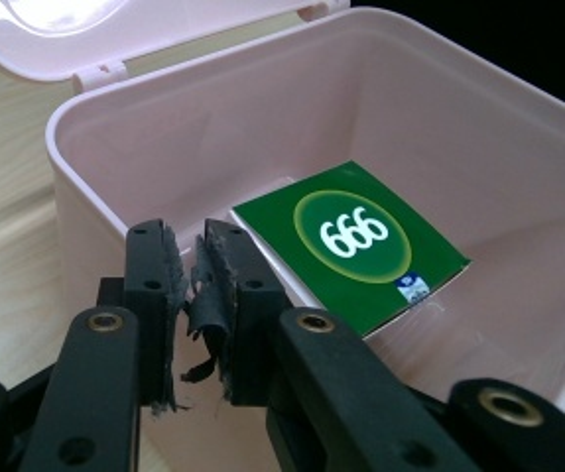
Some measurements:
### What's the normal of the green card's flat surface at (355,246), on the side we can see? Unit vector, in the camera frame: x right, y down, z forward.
(0.35, -0.60, -0.72)

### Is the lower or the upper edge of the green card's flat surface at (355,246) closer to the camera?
the lower edge

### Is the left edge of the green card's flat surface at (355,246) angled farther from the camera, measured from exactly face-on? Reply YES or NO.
NO

